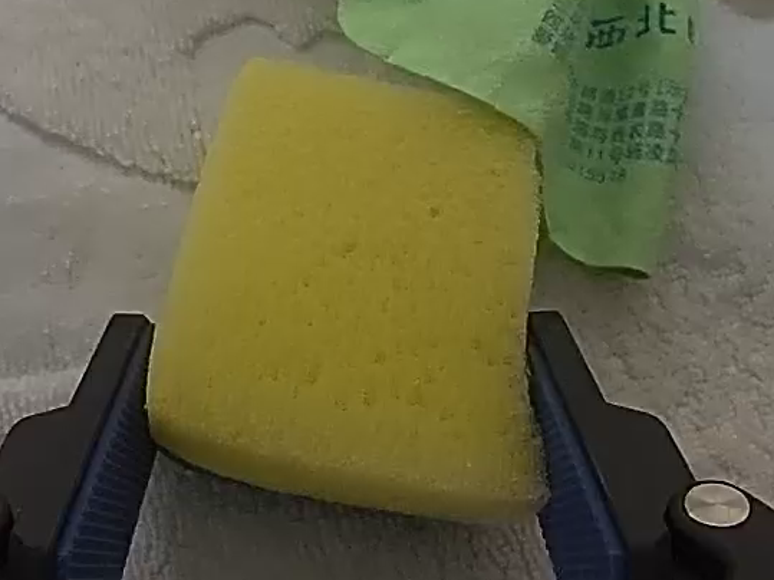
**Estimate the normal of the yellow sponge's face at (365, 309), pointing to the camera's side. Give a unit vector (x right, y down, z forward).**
x=0.13, y=-0.41, z=-0.90

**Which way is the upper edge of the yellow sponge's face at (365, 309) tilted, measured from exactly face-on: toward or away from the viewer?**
Away from the viewer

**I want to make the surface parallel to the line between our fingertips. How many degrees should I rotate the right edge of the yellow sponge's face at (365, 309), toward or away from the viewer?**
Turn it 4 degrees toward the viewer

